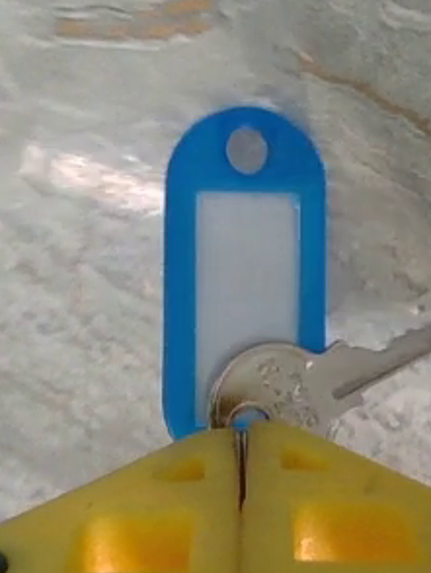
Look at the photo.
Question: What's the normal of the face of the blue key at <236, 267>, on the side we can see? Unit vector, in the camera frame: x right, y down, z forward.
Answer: x=-0.10, y=0.38, z=-0.92

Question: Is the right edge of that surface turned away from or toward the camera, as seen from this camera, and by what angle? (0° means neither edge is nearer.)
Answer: 4 degrees toward

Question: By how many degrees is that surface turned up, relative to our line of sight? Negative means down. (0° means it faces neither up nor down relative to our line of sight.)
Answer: -21

